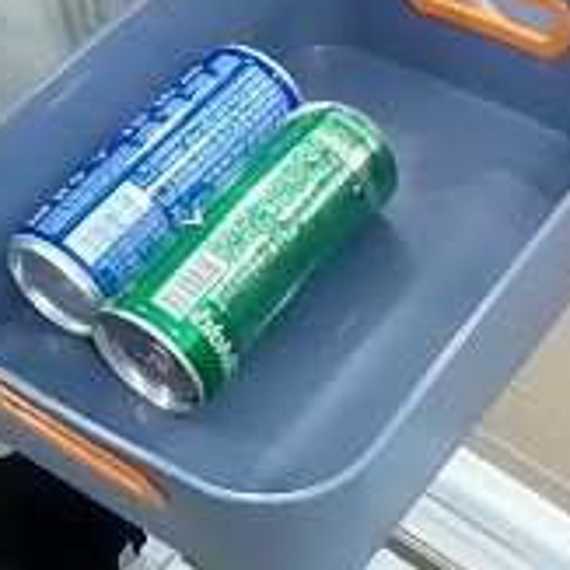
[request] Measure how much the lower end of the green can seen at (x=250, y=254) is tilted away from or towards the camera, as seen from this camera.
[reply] towards by 32 degrees
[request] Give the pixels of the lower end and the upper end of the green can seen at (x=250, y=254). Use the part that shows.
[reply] (x=131, y=387) and (x=372, y=123)
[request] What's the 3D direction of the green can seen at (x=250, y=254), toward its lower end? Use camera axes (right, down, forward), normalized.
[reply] (-0.56, 0.65, -0.51)
